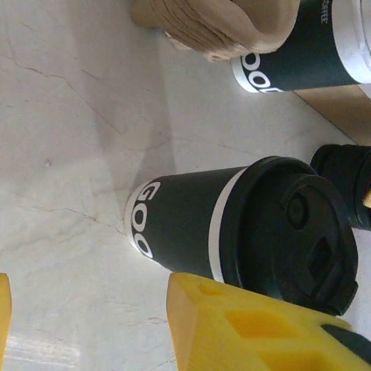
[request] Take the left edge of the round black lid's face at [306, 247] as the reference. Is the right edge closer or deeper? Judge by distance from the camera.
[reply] deeper
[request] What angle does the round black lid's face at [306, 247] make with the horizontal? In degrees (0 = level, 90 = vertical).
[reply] 3°
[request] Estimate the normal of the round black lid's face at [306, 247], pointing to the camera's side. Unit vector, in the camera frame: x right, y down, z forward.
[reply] [0.68, -0.01, -0.73]
